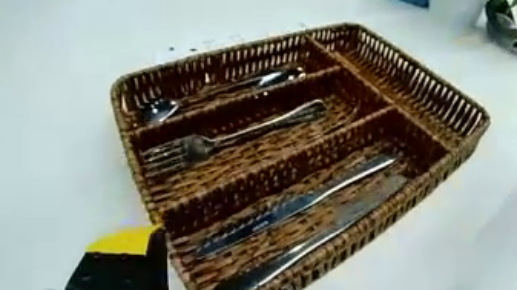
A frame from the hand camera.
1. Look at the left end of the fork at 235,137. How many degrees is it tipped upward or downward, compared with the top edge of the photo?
Down by 18 degrees.
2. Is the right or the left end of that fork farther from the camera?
Right.
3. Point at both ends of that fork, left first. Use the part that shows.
146,165 and 325,107
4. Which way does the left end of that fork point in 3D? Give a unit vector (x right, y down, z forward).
(-0.87, 0.31, -0.39)
